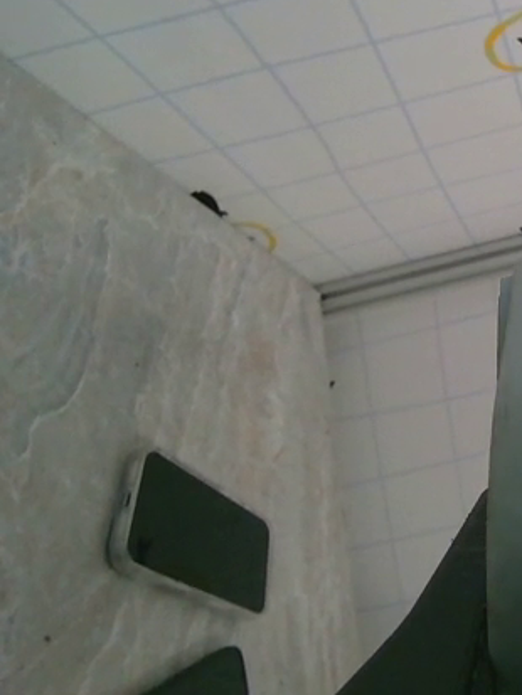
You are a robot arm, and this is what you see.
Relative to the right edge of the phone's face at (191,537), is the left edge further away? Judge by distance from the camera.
No.
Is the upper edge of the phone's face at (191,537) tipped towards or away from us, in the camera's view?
Away.
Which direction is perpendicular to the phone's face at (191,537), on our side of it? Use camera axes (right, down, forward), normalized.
(0.86, -0.24, -0.44)
